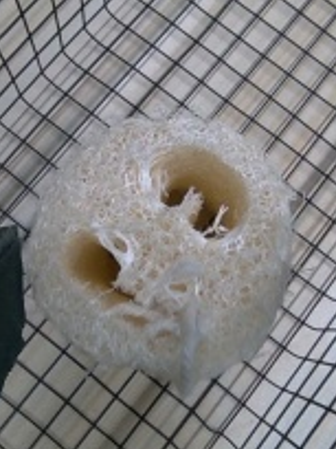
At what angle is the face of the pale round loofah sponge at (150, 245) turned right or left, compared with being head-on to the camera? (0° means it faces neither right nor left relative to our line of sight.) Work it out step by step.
Normal (right, down, forward): [-0.04, -0.26, -0.96]
Result: Left by 4 deg.

